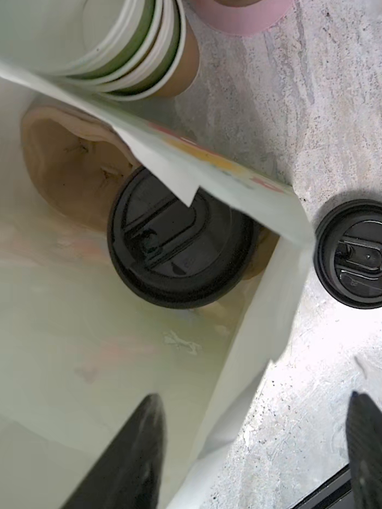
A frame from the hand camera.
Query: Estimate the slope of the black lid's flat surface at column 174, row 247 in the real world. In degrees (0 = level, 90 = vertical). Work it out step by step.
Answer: Normal (right, down, forward): x=-0.25, y=0.09, z=-0.96
Up: x=-0.27, y=0.25, z=-0.93
Result: 9°.
